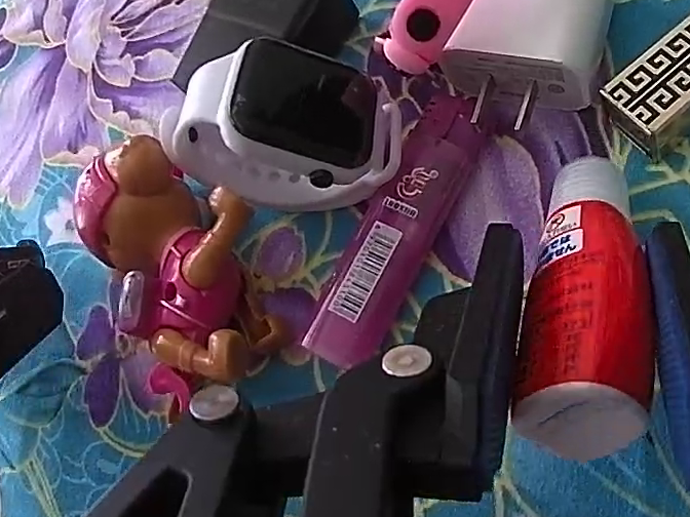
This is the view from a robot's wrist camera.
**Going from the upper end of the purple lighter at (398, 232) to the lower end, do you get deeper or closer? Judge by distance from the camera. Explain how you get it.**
Ends: lower (332, 364); upper (468, 101)
Axis, upper to lower (right, down, forward): [-0.48, 0.87, -0.13]
Result: Closer.

